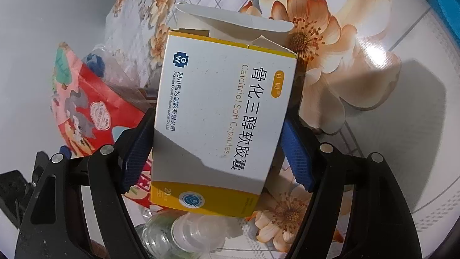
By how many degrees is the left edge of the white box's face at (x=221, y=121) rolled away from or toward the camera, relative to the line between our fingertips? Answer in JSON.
{"direction": "away", "degrees": 1}

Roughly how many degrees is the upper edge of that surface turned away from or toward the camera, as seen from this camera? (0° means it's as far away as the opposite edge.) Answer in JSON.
{"direction": "toward", "degrees": 19}

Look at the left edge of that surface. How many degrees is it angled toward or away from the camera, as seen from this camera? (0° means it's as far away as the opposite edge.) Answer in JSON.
{"direction": "none", "degrees": 0}

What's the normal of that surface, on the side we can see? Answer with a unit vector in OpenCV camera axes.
x=0.05, y=0.36, z=-0.93

